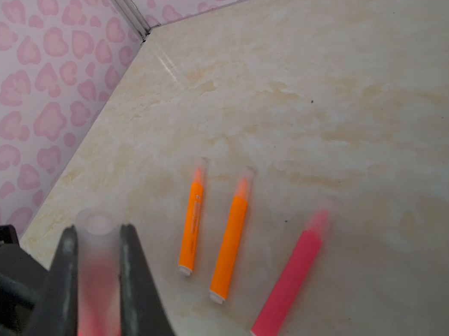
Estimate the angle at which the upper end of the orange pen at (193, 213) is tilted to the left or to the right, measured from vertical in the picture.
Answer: 8° to the right
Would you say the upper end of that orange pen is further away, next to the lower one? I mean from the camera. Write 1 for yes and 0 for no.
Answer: 1
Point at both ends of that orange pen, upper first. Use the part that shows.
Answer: (201, 157) and (184, 275)
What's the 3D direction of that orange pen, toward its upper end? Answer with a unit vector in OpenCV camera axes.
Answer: x=0.11, y=-0.83, z=0.55
